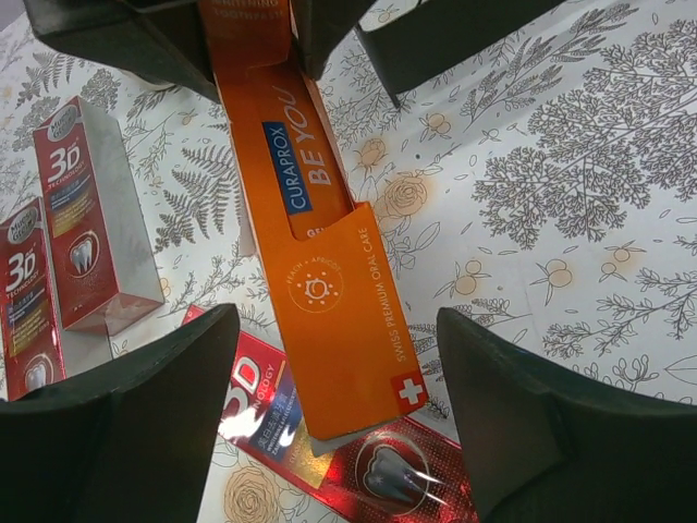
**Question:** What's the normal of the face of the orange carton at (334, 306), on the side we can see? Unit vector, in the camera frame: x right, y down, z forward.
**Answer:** (0.04, -0.17, -0.98)

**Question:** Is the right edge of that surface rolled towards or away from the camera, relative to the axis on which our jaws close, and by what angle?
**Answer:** 1° away

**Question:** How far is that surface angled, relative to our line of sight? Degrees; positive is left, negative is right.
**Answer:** 0

